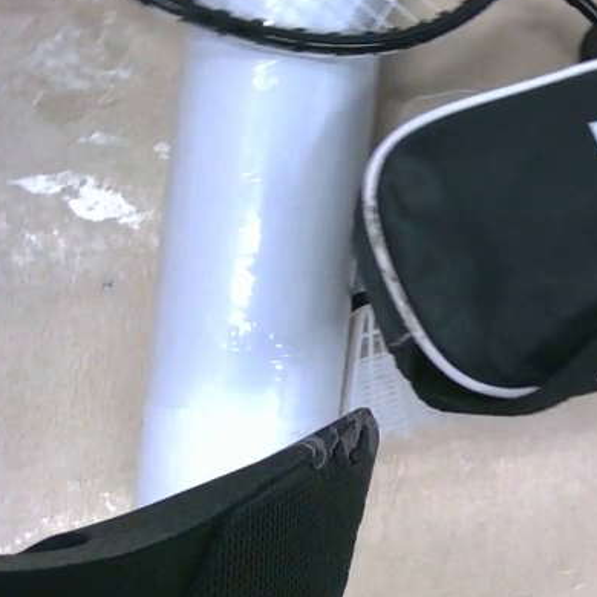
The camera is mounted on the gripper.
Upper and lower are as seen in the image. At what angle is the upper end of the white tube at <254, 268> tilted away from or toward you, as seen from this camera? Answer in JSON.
{"direction": "toward", "degrees": 6}
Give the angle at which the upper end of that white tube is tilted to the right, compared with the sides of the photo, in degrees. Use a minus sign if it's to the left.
4
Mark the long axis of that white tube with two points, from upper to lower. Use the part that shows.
<274, 30> and <237, 502>
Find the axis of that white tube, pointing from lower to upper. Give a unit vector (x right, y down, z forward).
(0.08, -0.99, -0.12)
